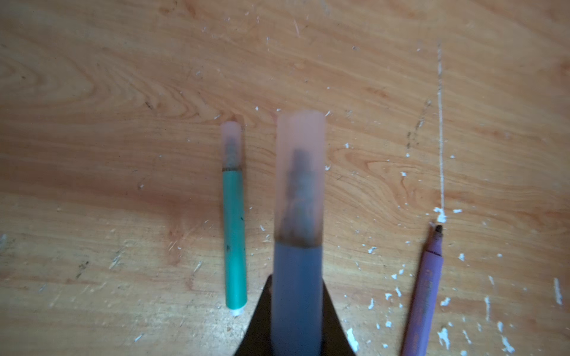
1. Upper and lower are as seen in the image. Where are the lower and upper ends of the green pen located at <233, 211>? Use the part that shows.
<237, 316> and <230, 121>
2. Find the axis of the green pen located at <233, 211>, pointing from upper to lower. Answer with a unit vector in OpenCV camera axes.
(0.05, 1.00, -0.05)
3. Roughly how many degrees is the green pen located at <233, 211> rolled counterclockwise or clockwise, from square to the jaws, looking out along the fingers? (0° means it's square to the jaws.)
Counterclockwise by 3°.
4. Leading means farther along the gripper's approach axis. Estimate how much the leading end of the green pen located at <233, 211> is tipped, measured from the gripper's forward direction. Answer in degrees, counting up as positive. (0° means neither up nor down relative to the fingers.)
59
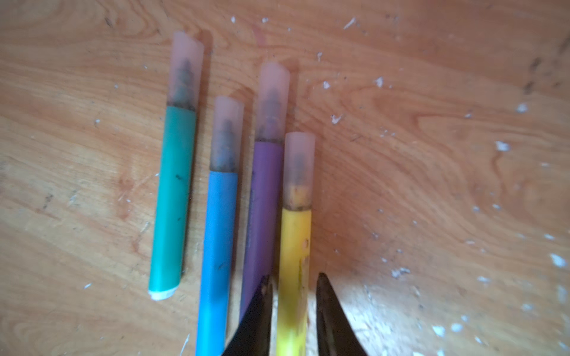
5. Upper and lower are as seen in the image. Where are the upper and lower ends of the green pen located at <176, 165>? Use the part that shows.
<189, 34> and <163, 299>
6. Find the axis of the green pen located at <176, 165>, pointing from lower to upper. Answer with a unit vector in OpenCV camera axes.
(0.12, -0.99, -0.05)
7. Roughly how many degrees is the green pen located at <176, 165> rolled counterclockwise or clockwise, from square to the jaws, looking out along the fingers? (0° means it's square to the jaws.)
Clockwise by 8°.
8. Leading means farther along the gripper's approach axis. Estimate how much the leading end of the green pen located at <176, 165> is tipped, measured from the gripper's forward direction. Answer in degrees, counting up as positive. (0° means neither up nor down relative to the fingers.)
65
